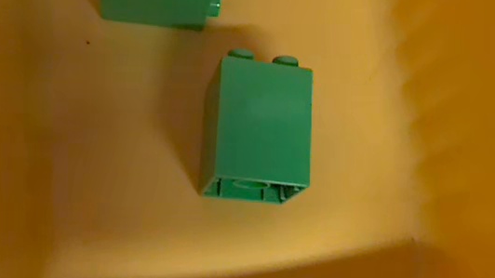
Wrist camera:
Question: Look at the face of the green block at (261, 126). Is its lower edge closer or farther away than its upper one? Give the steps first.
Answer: Normal (right, down, forward): x=0.21, y=-0.25, z=-0.95
Result: Closer.

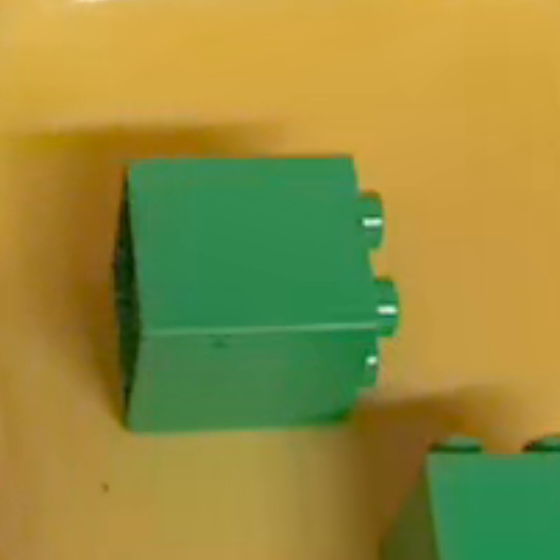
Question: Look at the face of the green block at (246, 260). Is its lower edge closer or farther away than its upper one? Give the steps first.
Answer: Normal (right, down, forward): x=0.16, y=-0.50, z=-0.85
Result: Closer.

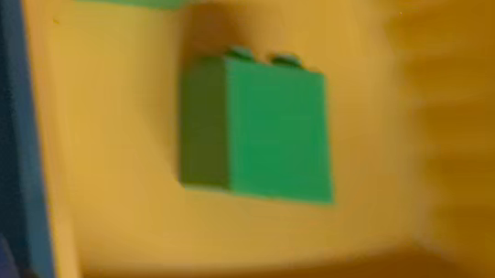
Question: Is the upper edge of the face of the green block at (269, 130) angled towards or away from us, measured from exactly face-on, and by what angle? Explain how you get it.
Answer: Normal (right, down, forward): x=0.51, y=-0.06, z=-0.86
Result: 5 degrees away.

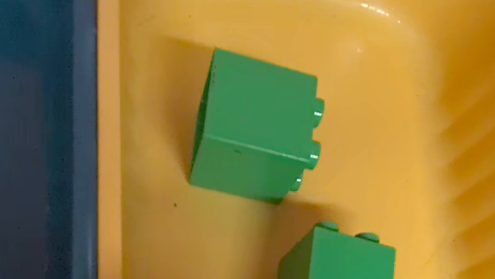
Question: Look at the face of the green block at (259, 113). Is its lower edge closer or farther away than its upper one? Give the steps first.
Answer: Normal (right, down, forward): x=0.25, y=-0.48, z=-0.84
Result: Closer.

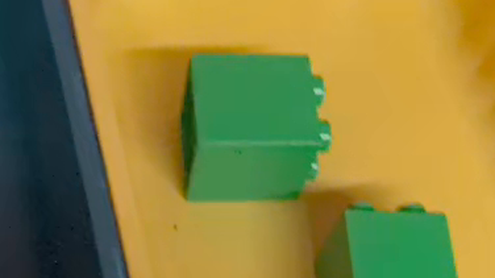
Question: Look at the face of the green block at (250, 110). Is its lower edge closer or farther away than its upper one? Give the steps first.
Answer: Normal (right, down, forward): x=0.17, y=-0.53, z=-0.83
Result: Closer.

